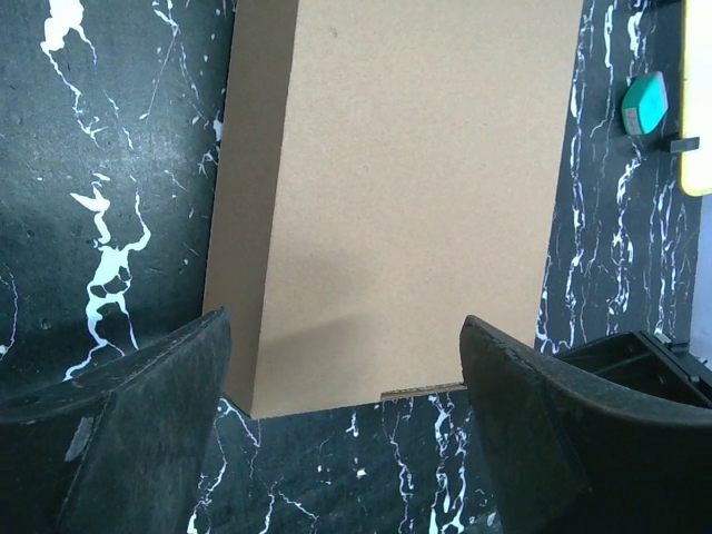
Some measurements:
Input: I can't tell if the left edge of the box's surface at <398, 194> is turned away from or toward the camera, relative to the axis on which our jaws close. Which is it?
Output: Toward the camera.
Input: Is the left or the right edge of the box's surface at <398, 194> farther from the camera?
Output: The right edge.
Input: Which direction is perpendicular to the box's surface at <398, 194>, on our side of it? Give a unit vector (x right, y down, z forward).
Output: x=0.57, y=0.10, z=-0.81
